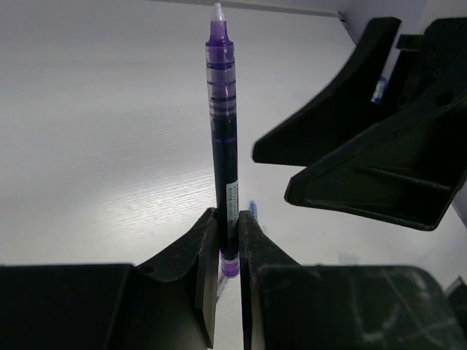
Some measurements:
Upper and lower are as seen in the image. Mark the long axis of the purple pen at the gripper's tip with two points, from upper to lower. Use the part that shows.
[217, 3] and [230, 277]
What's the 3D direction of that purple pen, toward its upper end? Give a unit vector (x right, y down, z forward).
[-0.03, -0.86, -0.51]
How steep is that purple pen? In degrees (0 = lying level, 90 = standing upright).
50°
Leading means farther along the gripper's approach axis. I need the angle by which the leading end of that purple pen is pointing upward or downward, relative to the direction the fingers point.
up by 72°
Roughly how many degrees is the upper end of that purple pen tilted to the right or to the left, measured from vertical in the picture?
left by 3°
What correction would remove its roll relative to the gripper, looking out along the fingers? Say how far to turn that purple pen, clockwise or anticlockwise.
0°
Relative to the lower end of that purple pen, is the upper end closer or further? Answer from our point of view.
closer
